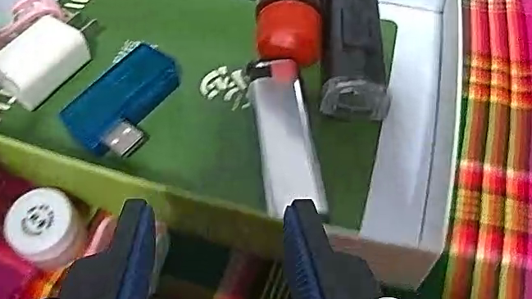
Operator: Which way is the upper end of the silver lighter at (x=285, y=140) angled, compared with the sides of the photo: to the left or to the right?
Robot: Left
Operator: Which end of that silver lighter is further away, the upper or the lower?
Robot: Upper
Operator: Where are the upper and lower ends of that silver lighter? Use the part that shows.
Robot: (x=271, y=59) and (x=298, y=221)
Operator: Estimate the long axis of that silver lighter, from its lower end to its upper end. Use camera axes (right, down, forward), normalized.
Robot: (-0.11, -0.82, 0.55)
